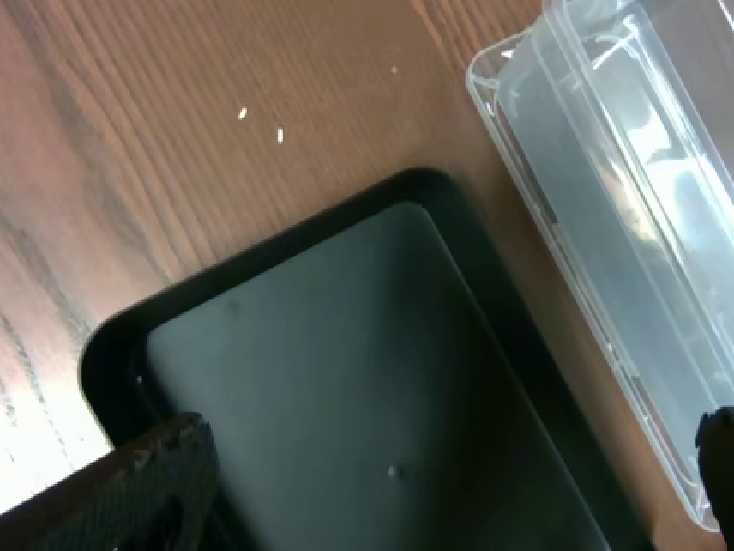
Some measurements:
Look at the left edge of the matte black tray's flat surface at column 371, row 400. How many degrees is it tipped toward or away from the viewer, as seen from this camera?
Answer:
Toward by 10 deg.
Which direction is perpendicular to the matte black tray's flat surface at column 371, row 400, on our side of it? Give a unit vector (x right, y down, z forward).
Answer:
(0.16, -0.06, -0.99)
